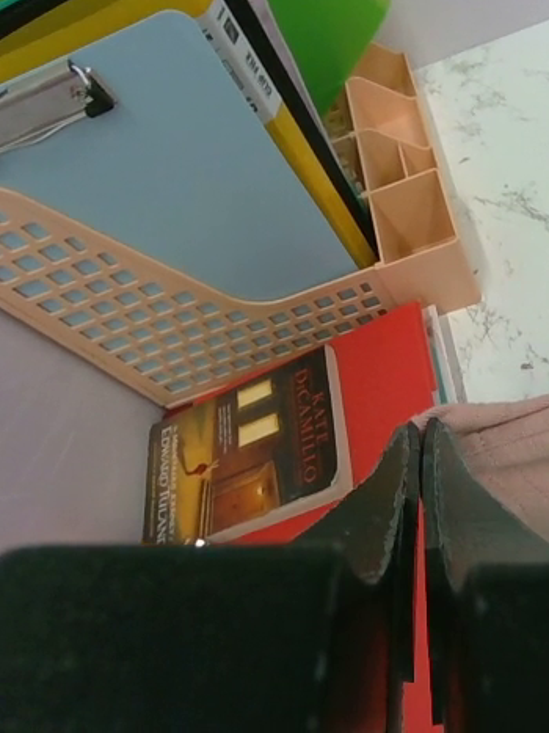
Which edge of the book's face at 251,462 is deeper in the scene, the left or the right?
Left.

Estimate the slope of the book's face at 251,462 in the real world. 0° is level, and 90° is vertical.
10 degrees.

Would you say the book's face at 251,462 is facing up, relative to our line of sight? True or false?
True.

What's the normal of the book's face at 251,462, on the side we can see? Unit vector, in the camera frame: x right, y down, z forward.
(-0.61, -0.42, -0.67)

